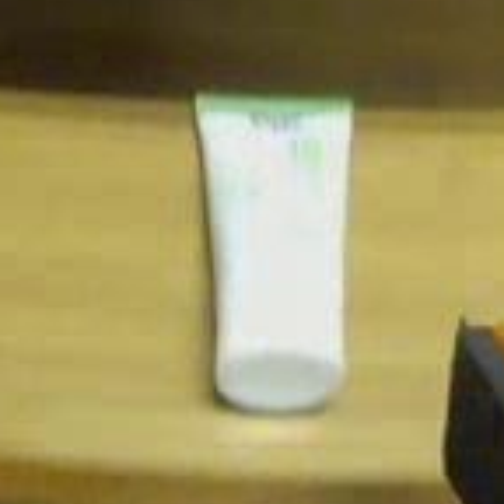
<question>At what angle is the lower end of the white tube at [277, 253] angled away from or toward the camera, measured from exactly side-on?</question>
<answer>40° toward the camera</answer>
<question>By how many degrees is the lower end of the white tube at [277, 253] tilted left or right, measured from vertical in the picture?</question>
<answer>0°</answer>
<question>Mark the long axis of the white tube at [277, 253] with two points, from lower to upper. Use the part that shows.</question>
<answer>[275, 412] and [278, 94]</answer>
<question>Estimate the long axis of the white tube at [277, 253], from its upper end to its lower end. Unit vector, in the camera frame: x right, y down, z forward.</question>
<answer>x=-0.02, y=0.78, z=-0.63</answer>
